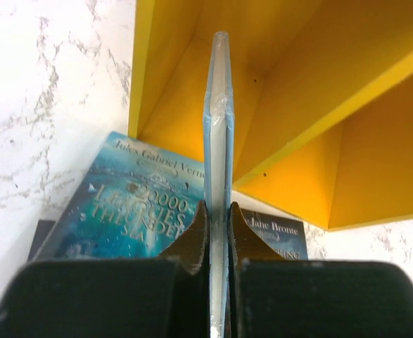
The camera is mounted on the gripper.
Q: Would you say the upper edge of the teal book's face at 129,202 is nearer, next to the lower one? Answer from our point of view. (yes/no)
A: No.
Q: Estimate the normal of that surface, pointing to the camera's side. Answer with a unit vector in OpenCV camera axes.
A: (0.23, -0.48, -0.85)
